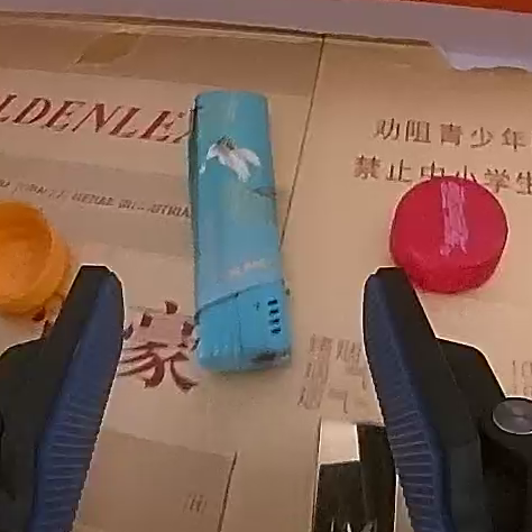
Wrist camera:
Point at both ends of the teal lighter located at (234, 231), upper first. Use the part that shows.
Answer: (225, 91) and (243, 370)
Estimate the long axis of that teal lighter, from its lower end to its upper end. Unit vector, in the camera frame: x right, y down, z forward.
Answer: (-0.08, -0.89, 0.45)
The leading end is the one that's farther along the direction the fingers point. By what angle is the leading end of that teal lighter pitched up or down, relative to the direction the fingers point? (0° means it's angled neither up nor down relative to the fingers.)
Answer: up by 35 degrees
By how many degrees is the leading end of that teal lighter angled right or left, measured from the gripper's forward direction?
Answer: left by 5 degrees
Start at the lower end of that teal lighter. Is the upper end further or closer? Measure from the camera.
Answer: further
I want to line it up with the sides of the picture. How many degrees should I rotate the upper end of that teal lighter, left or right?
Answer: turn it right by 4 degrees
